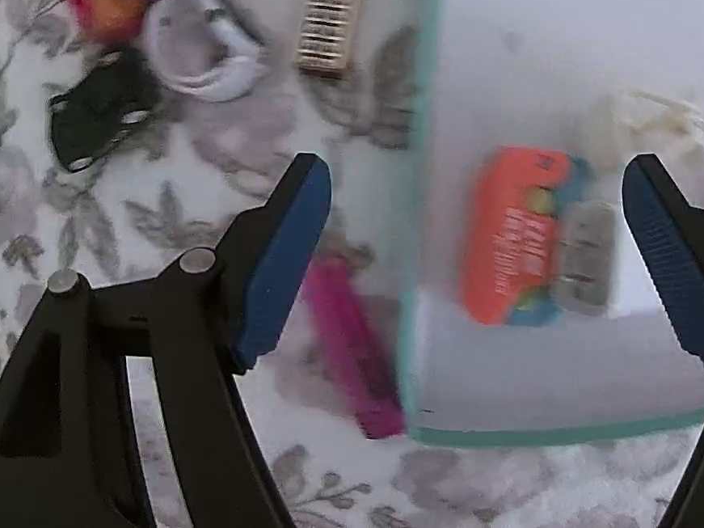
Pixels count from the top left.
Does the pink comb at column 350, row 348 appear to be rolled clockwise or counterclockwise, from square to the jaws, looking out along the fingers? CCW
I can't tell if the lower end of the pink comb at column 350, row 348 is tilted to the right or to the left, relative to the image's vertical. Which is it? Right
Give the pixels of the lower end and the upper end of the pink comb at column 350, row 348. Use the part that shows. column 391, row 437 and column 314, row 256
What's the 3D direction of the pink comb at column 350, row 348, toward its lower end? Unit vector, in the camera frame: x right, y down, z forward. x=0.33, y=0.94, z=-0.05
